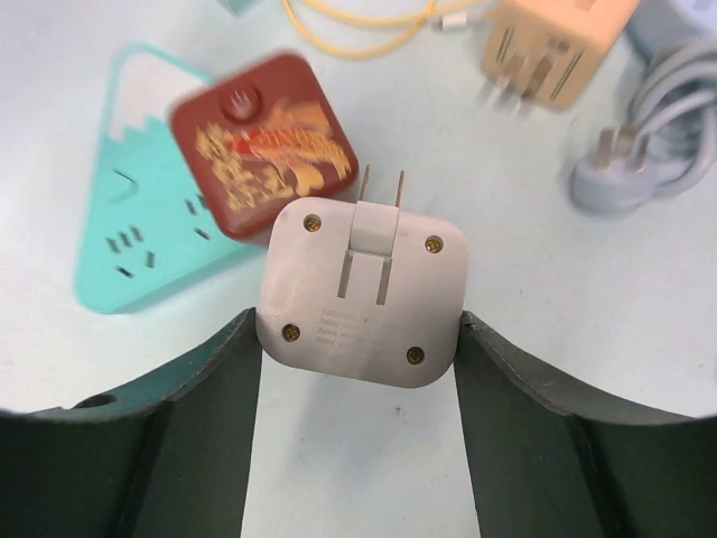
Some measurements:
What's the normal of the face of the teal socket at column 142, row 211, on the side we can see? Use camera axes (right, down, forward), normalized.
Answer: [-0.01, -0.05, -1.00]
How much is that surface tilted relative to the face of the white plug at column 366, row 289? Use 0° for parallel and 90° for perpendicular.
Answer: 6°.
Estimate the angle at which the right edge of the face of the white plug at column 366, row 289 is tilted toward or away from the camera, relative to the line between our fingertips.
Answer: 0°.
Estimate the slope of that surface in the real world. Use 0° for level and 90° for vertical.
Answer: 5°.
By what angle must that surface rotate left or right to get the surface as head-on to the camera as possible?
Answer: 0°.
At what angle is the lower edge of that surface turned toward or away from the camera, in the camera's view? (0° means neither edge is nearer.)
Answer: Toward the camera by 6°.
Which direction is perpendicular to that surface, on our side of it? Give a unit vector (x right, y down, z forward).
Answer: [-0.03, -0.15, -0.99]
